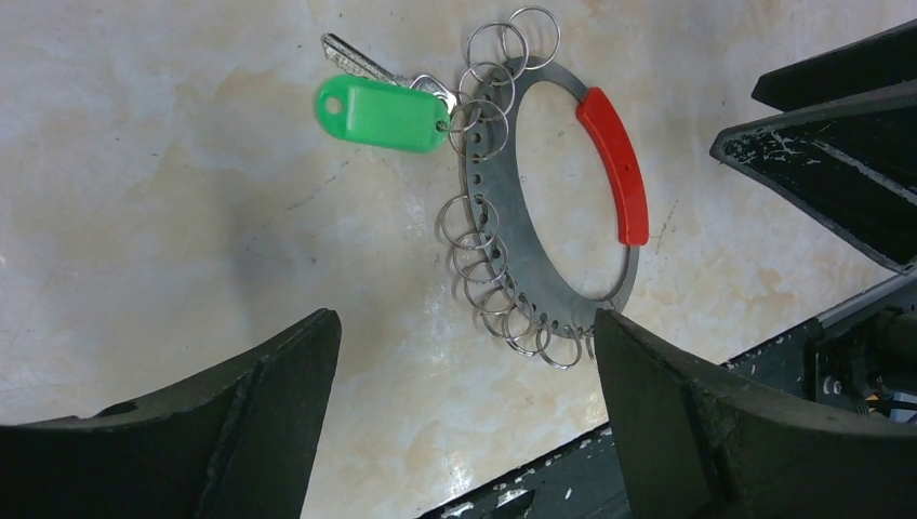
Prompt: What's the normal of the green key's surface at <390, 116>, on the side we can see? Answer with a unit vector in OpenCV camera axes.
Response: (0.43, 0.12, -0.89)

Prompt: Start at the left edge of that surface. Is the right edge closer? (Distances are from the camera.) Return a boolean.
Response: false

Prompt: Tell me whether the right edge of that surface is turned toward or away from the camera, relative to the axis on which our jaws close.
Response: away

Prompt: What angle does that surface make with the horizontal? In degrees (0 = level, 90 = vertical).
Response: 2°

